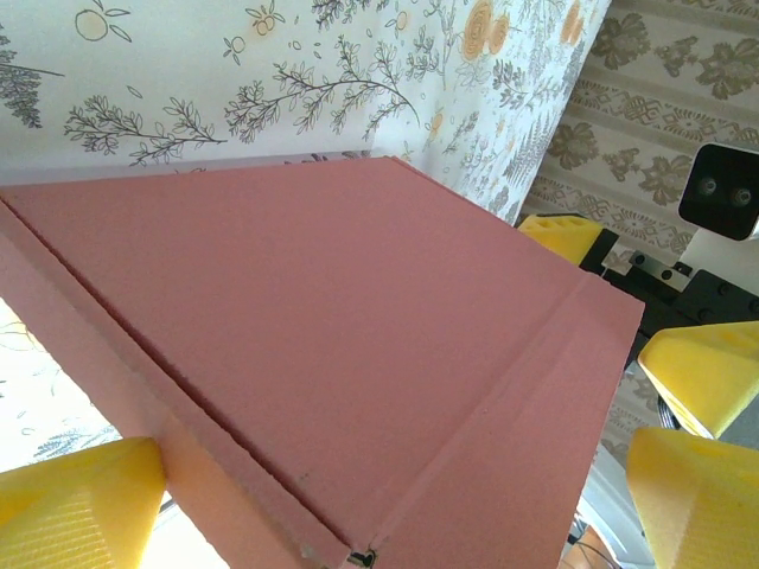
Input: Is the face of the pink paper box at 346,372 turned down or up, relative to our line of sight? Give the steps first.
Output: Normal (right, down, forward): (0.33, -0.78, -0.53)
Result: up
